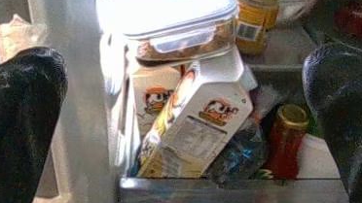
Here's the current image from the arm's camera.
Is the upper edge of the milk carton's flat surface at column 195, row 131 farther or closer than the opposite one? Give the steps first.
Normal (right, down, forward): x=-0.05, y=0.57, z=-0.82
Result: Closer

